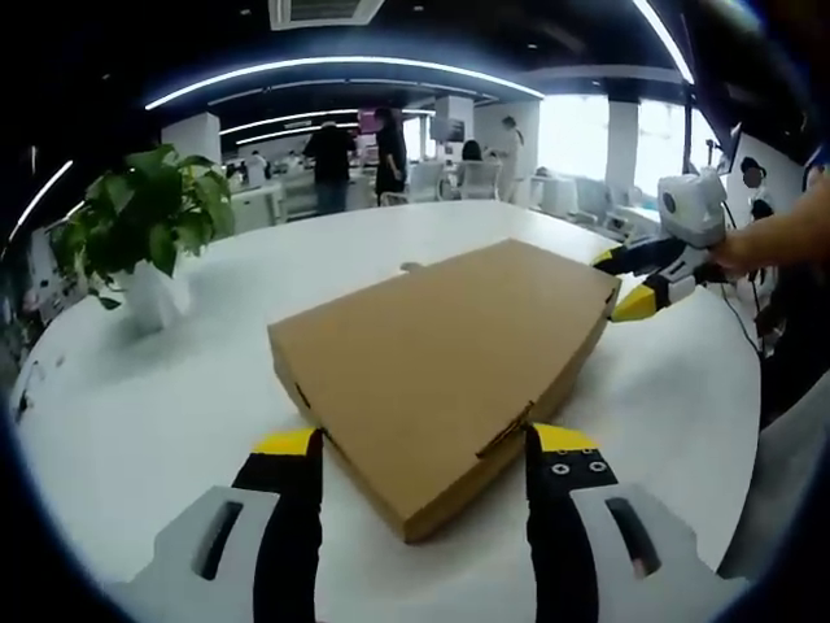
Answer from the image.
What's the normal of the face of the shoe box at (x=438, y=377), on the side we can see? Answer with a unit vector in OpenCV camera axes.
[0.02, -0.82, -0.57]
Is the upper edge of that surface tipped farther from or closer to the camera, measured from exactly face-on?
Farther
